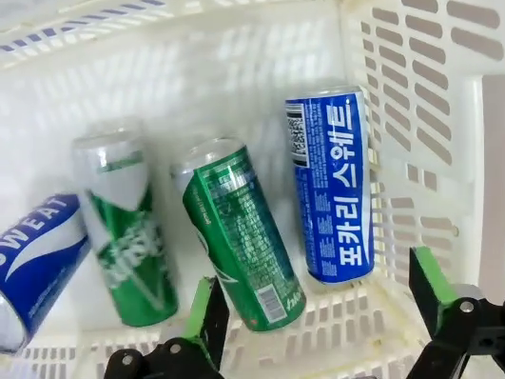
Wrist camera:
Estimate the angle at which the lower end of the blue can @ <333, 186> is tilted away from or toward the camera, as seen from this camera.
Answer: 18° away
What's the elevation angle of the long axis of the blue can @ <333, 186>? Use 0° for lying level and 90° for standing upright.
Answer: 3°
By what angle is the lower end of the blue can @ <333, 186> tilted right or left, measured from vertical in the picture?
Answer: 8° right
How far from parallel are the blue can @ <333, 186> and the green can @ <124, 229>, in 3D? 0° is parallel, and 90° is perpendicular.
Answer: 8°
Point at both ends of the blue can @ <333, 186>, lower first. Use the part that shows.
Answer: <346, 282> and <318, 90>
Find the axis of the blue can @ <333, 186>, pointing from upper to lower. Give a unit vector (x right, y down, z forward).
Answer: x=0.19, y=0.95, z=0.26
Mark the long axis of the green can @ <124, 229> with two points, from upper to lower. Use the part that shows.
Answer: <108, 132> and <150, 324>
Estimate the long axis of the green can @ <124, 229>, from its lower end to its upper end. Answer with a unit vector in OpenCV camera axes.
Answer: x=-0.07, y=-0.95, z=-0.31
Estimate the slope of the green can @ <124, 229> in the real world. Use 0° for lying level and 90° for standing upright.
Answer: 1°
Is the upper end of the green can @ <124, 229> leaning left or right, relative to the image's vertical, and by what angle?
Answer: 12° left
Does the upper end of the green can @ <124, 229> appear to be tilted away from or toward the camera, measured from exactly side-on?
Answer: Toward
